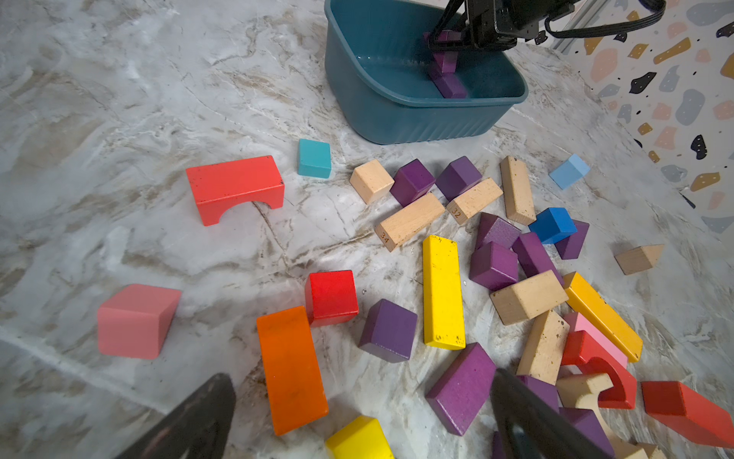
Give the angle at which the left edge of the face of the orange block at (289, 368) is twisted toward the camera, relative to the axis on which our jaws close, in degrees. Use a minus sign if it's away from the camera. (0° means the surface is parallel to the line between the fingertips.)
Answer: 17
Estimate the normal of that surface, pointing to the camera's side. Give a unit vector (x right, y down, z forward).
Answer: [0.29, -0.49, -0.82]
